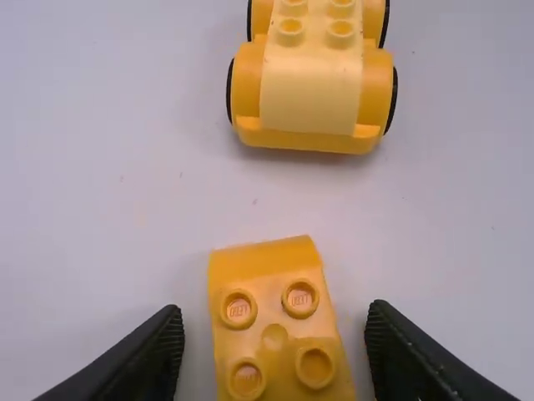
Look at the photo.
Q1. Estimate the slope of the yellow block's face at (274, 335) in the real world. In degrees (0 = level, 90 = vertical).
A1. 3°

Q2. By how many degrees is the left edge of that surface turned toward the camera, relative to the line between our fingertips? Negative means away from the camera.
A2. 0

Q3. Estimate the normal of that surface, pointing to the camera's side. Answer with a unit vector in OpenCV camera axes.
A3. [-0.02, -0.44, -0.90]

